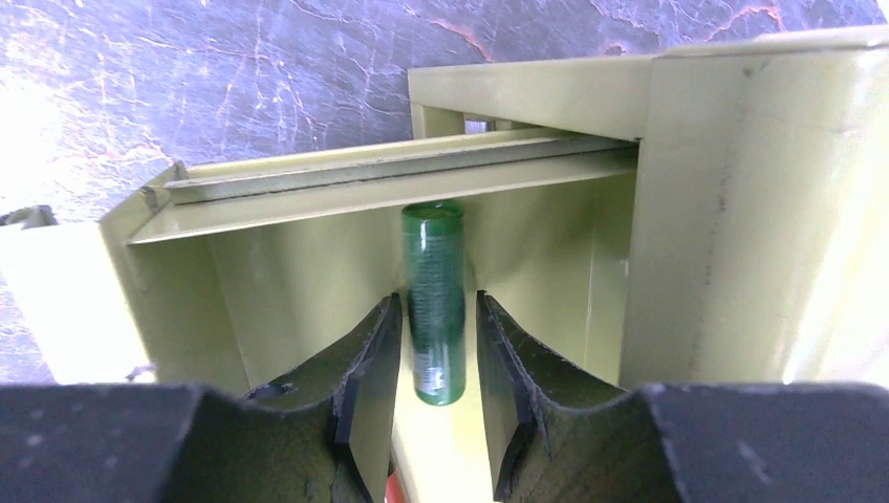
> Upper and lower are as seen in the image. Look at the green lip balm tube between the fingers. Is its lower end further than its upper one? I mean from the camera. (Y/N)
Y
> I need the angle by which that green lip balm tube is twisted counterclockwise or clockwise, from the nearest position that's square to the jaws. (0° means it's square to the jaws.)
2° counterclockwise
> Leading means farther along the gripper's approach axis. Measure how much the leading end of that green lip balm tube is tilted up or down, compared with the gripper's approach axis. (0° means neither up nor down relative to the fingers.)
61° up
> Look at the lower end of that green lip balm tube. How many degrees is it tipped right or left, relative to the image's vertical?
2° right
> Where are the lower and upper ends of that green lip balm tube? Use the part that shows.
(440, 405) and (432, 201)
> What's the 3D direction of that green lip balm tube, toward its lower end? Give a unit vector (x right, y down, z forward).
[0.03, 0.93, 0.37]
